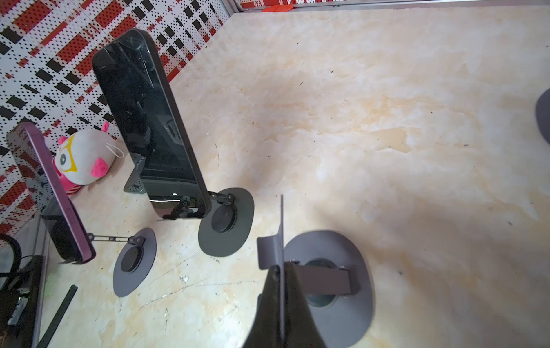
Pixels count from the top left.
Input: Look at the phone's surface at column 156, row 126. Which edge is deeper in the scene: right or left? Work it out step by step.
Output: Normal (right, down, forward): x=-0.35, y=0.36, z=-0.87
Result: left
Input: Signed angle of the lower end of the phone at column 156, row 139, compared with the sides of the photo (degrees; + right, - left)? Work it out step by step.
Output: Ends: lower column 191, row 222; upper column 110, row 29
Result: 23
